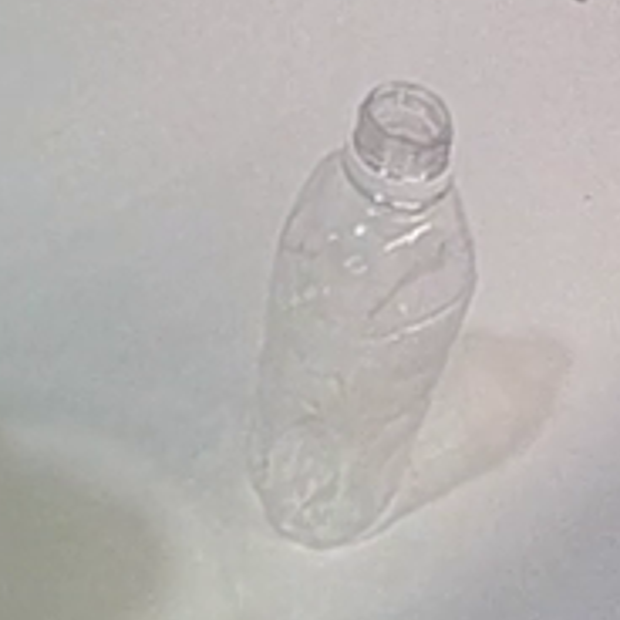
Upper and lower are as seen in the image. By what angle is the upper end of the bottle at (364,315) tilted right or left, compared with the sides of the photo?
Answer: 15 deg right
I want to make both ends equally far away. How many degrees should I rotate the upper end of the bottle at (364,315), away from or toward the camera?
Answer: turn it 45 deg away from the camera
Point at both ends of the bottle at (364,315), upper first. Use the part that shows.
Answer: (416,85) and (298,541)
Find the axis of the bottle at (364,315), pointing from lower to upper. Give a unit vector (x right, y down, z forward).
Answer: (0.16, -0.71, -0.69)
